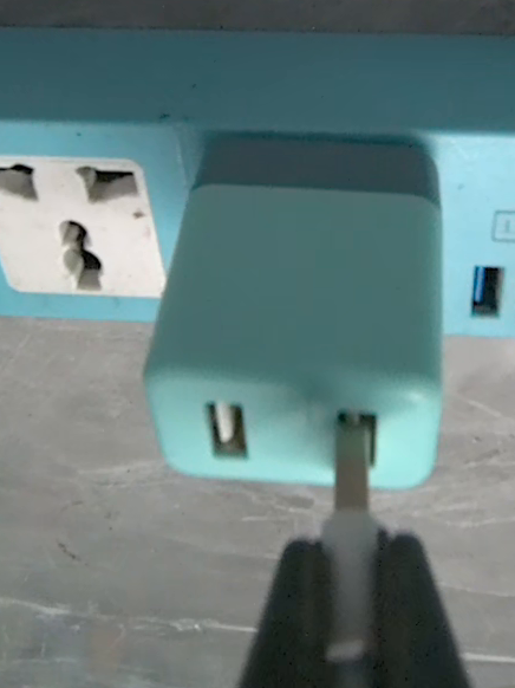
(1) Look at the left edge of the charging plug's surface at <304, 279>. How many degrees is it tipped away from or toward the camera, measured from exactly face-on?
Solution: away by 3°
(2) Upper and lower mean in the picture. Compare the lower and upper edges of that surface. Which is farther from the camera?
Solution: upper
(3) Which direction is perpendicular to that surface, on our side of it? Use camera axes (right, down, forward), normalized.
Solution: [-0.08, -0.55, -0.83]
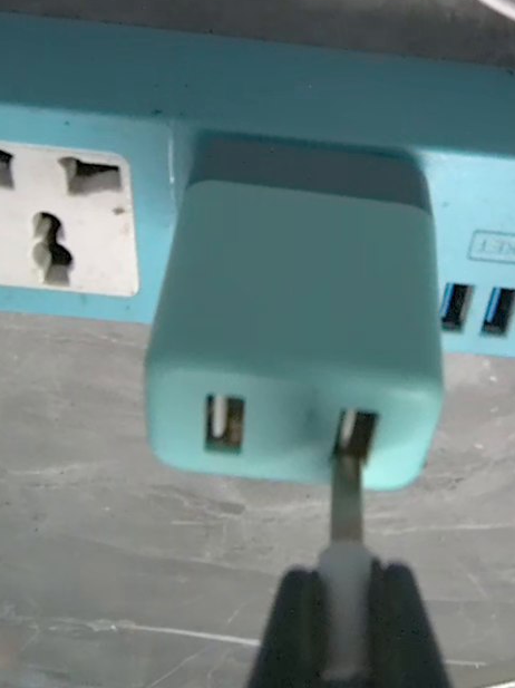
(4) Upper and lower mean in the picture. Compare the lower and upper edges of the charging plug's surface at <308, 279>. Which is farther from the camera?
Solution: upper
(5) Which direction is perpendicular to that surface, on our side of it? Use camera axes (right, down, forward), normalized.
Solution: [0.05, -0.58, -0.81]
